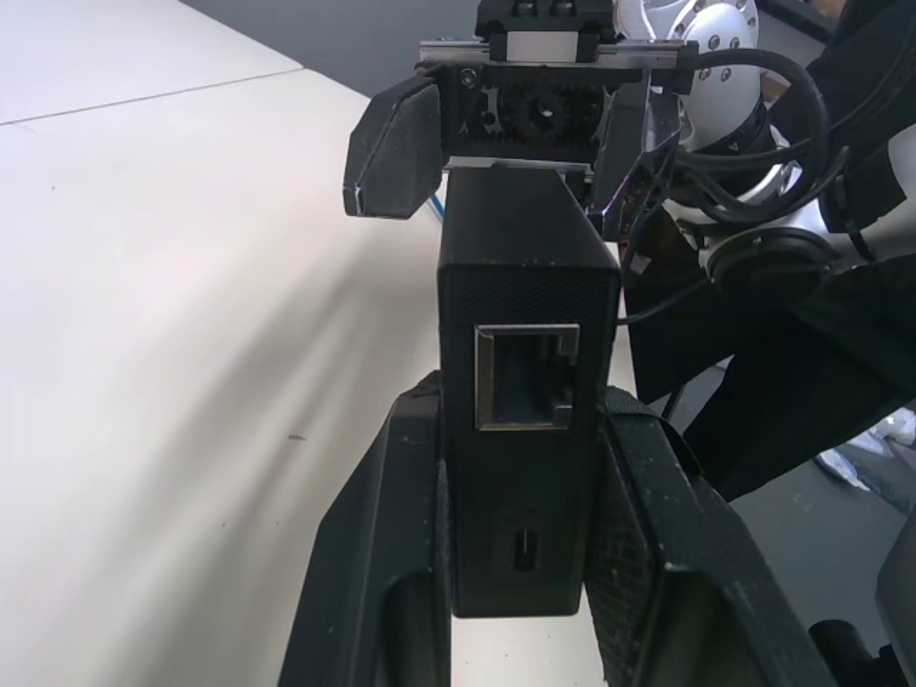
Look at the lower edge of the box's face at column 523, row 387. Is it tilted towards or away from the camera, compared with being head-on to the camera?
Away.
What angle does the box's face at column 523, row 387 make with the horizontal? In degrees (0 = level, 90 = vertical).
74°.
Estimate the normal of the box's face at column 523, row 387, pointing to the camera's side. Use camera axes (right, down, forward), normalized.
(-0.03, 0.30, -0.95)
